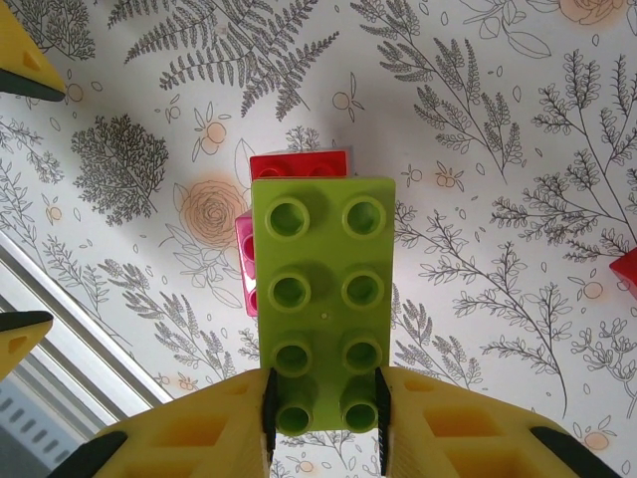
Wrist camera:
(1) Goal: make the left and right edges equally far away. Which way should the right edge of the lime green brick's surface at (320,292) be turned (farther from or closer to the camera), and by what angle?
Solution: Turn it closer to the camera by 3 degrees
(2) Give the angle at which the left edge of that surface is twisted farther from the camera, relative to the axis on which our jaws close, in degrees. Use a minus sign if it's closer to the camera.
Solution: -3
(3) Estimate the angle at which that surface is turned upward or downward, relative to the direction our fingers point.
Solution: Upward by 10 degrees
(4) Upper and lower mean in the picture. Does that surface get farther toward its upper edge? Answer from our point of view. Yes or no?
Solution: No
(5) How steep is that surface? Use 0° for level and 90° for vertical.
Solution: 11 degrees
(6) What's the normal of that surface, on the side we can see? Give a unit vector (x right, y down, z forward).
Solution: x=0.05, y=0.26, z=-0.96
